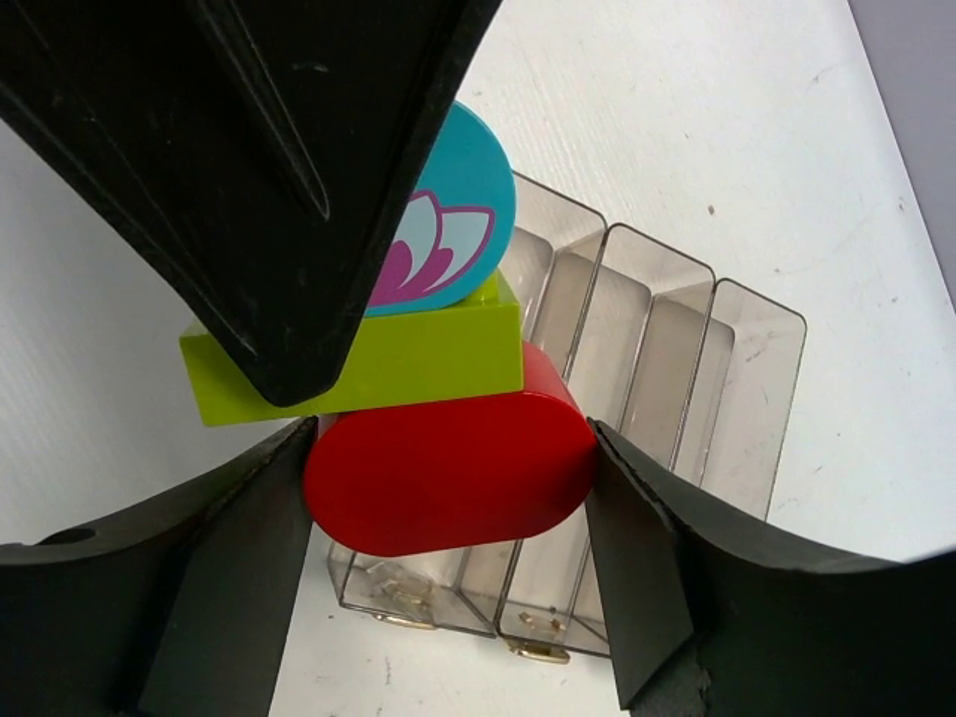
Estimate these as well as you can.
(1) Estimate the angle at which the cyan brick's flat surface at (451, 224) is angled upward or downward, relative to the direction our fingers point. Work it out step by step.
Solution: Normal (right, down, forward): x=0.16, y=0.41, z=-0.90
Fingers: x=0.01, y=-0.77, z=0.64
Result: upward by 26°
